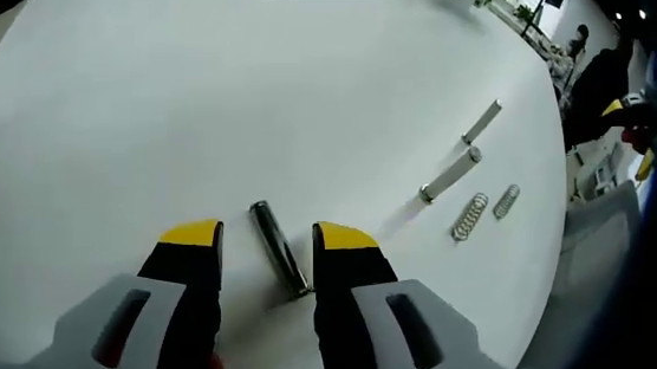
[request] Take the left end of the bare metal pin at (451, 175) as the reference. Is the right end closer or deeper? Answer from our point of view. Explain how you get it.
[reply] Ends: right (478, 150); left (422, 198)
Axis, left to right (right, down, forward): (0.32, -0.43, -0.84)
Result: Closer.
